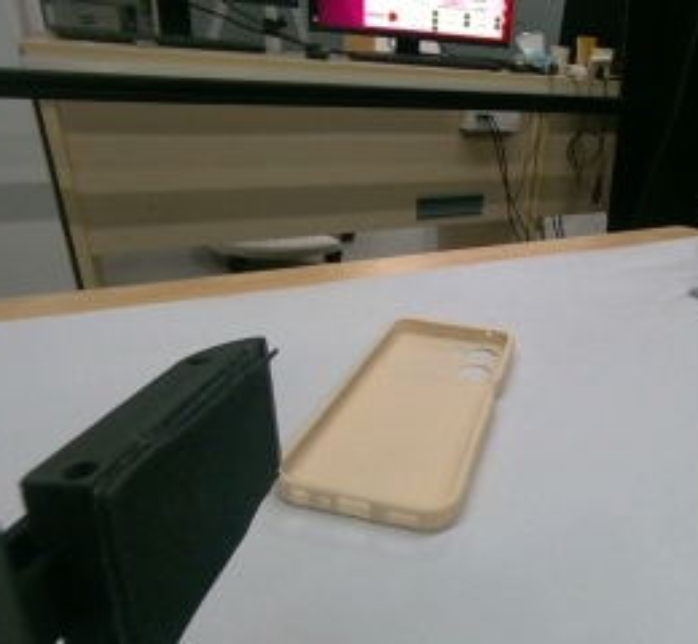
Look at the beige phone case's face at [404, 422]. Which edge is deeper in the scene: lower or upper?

The upper edge.

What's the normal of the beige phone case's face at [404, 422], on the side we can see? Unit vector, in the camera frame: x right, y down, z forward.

x=-0.03, y=-0.91, z=-0.42

